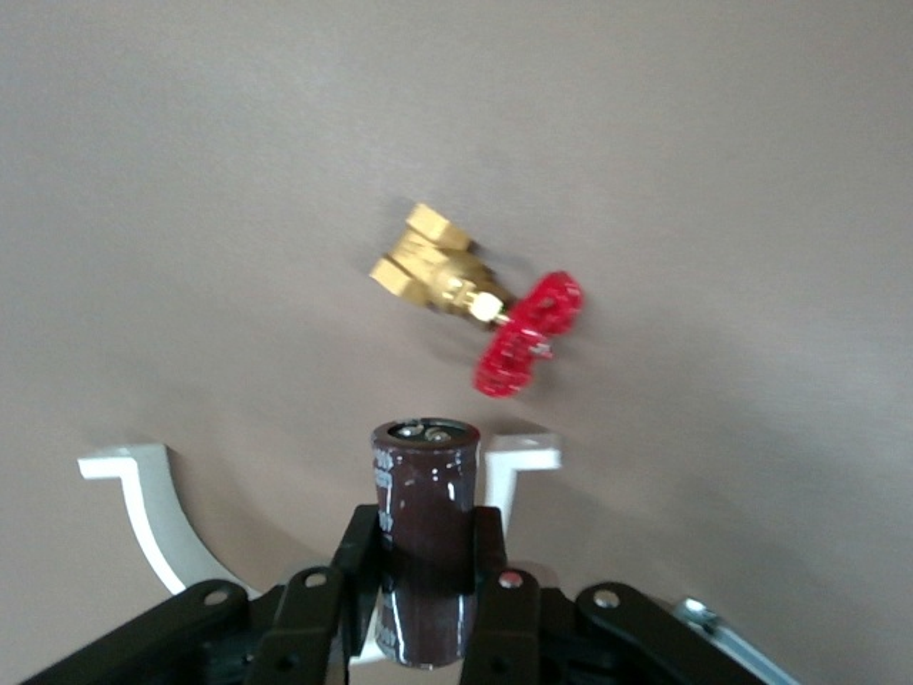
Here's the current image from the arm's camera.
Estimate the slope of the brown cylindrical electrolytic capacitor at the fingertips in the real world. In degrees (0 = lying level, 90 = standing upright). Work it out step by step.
Ends: upper 420,418; lower 433,667
Axis, lower to upper (right, down, forward): (-0.04, -0.99, -0.10)
Up: (-0.12, 0.12, -0.99)
Result: 1 degree
